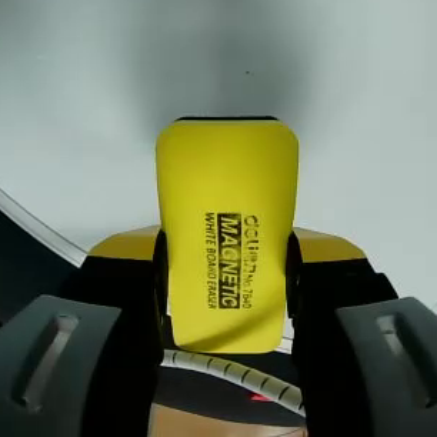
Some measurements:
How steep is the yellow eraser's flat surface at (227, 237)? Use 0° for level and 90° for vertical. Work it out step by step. Normal (right, down, forward): x=-0.03, y=0.37, z=-0.93
Up: x=0.00, y=0.42, z=-0.91
Result: 4 degrees
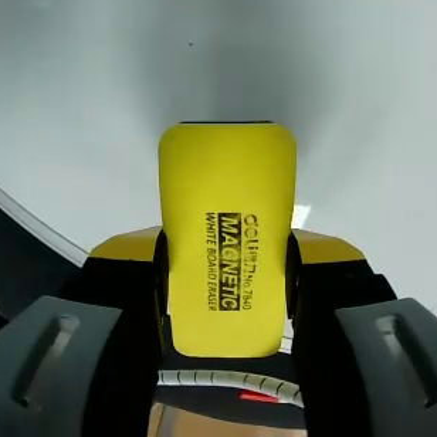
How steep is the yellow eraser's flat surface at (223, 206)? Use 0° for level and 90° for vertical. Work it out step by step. Normal (right, down, forward): x=-0.02, y=0.22, z=-0.97
Up: x=-0.08, y=0.41, z=-0.91
Result: 12 degrees
